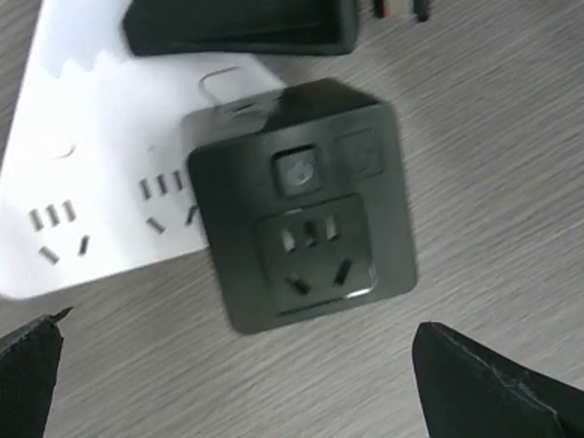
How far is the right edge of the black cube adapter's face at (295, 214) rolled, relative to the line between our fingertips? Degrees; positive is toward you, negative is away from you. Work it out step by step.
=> Normal (right, down, forward): (0.12, 0.25, -0.96)
Line between the fingertips: (1.00, 0.00, 0.07)
Result: -3
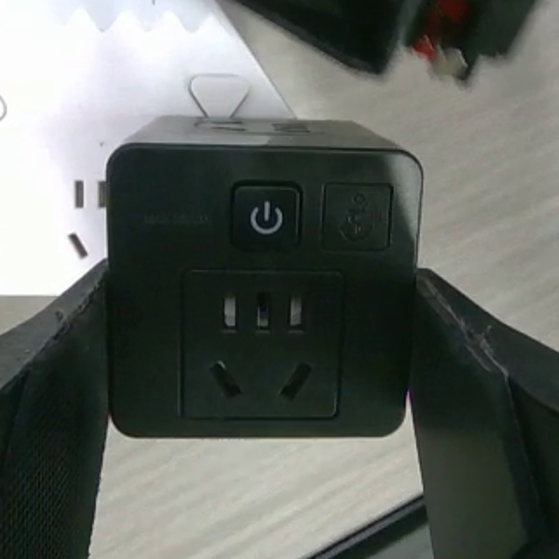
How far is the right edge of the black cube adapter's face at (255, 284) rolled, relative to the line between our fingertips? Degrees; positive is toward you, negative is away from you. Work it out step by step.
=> Normal (right, down, forward): (0.05, 0.31, -0.95)
Line between the fingertips: (1.00, 0.00, 0.00)
Result: -2
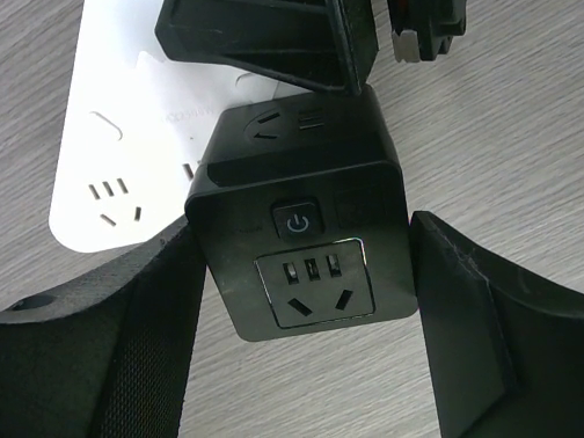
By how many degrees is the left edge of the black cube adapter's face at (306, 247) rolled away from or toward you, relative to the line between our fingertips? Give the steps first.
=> Normal (right, down, forward): (-0.06, 0.54, -0.84)
Line between the fingertips: (1.00, 0.00, -0.06)
Result: 0°.
